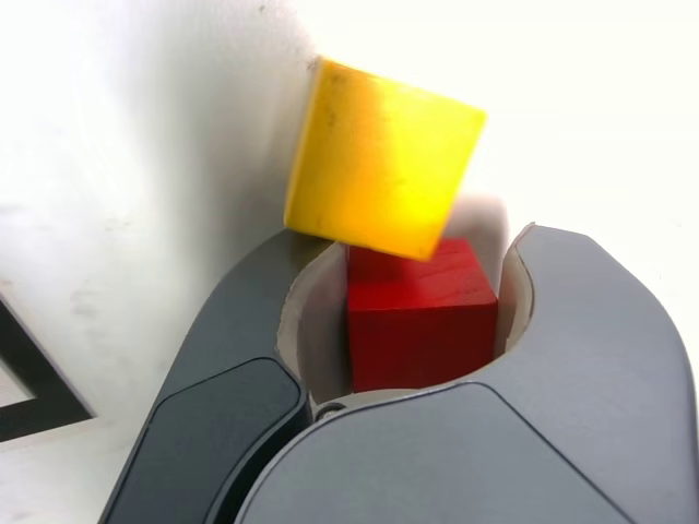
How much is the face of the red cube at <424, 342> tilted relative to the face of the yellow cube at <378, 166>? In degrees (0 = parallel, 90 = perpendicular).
6°
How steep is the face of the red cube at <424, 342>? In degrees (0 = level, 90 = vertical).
7°
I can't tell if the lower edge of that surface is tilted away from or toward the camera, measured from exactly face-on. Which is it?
away from the camera
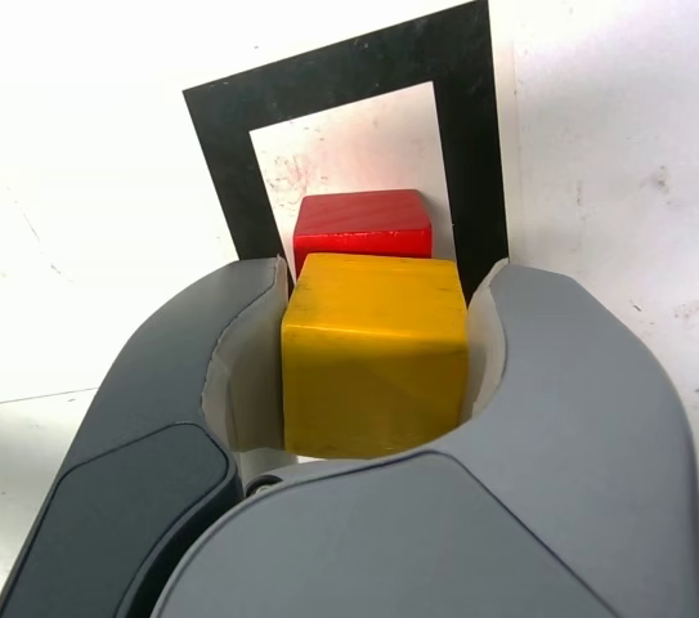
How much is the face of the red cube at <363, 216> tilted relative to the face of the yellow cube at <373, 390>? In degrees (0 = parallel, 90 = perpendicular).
83°
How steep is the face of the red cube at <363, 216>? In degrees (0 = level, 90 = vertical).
89°
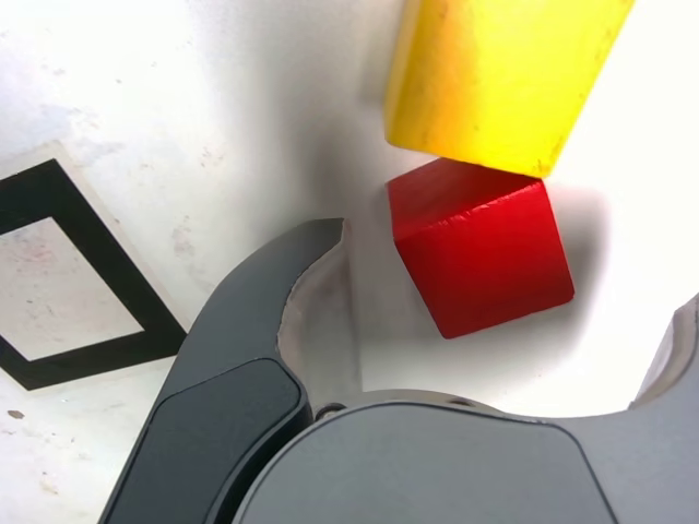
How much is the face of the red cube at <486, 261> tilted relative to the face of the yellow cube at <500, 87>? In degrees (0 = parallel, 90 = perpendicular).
1°
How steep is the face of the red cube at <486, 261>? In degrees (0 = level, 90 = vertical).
2°
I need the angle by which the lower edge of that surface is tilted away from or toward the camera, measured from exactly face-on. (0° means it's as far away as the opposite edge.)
away from the camera by 33°
